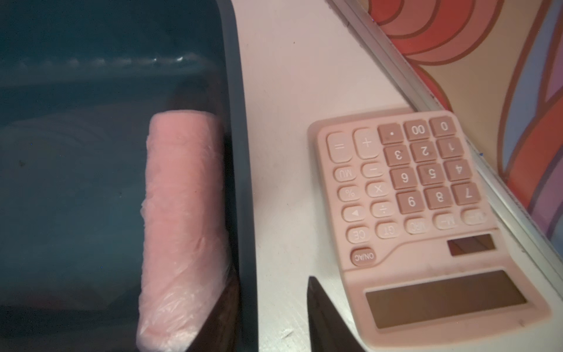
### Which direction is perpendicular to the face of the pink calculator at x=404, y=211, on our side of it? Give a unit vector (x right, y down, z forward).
(0.04, -0.24, -0.97)

